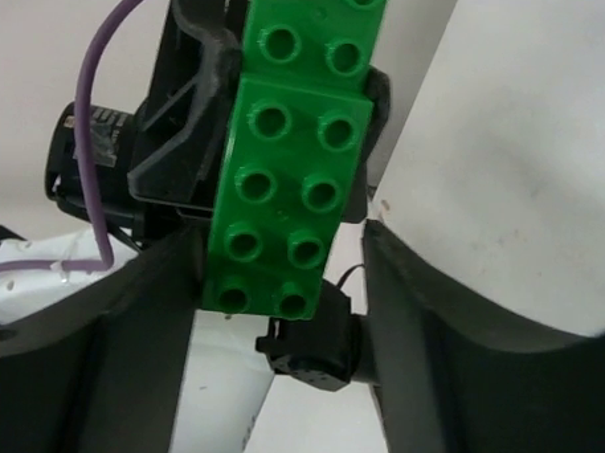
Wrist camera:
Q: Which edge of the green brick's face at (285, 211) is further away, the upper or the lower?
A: lower
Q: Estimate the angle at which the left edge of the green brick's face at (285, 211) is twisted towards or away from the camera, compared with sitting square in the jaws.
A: towards by 3°
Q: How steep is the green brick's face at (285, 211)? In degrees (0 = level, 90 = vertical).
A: 84°
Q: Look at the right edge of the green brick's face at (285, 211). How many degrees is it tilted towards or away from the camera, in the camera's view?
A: away by 1°
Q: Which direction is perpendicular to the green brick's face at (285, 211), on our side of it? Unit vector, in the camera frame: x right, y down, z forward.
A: x=0.05, y=0.40, z=-0.91
